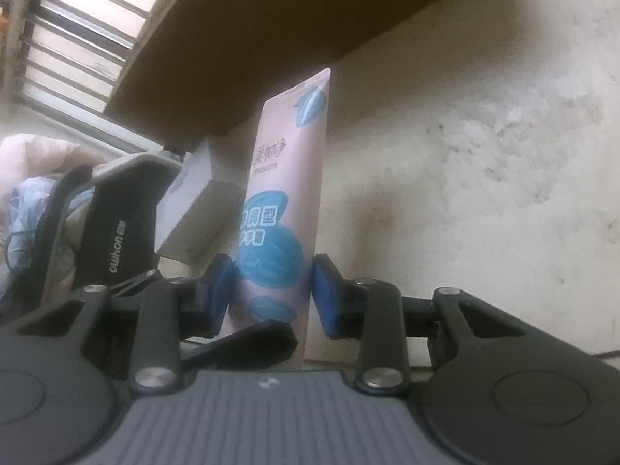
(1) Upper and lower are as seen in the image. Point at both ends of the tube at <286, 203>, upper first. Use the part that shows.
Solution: <303, 65> and <265, 341>
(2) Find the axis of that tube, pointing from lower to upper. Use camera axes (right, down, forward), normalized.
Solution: [0.11, -0.96, 0.25]
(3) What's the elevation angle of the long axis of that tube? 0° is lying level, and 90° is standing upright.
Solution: 3 degrees
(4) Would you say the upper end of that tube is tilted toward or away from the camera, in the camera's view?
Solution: away
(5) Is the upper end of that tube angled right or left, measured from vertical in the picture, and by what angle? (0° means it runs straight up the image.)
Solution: right by 8 degrees
